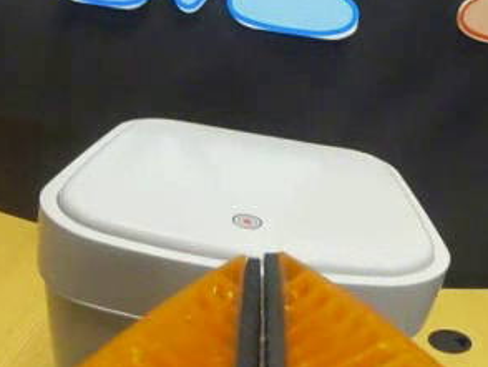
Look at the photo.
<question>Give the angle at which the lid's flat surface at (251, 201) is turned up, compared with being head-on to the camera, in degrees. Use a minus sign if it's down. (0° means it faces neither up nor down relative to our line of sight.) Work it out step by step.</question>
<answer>Normal (right, down, forward): (0.18, -0.90, -0.40)
Result: 64</answer>
